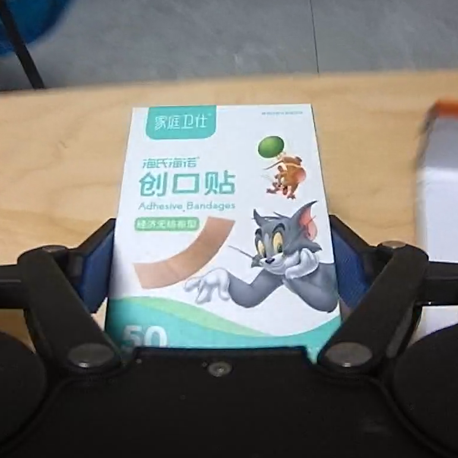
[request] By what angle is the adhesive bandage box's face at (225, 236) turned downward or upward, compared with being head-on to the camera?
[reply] 24° upward
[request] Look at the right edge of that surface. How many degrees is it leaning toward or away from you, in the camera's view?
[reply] 2° toward me
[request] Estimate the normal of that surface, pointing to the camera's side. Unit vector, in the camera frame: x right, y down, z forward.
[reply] x=-0.03, y=-0.42, z=-0.91
